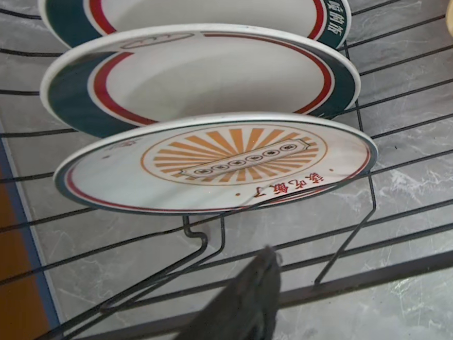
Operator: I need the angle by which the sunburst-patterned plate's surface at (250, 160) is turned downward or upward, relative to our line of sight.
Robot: 64 deg down.
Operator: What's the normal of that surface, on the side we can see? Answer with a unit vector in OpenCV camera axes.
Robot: x=-0.08, y=0.91, z=-0.41
